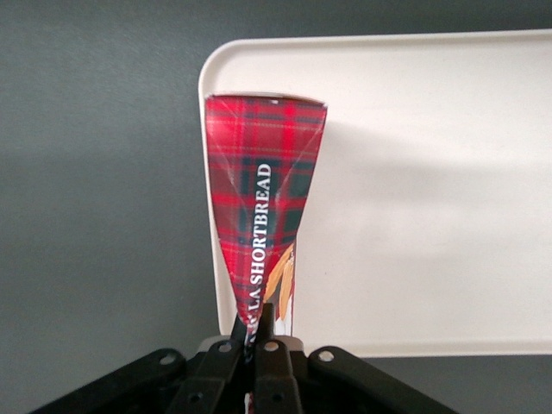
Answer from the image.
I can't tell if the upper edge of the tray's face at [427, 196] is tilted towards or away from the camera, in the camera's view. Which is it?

Towards.

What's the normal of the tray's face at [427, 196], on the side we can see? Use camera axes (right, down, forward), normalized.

(-0.03, 0.25, -0.97)

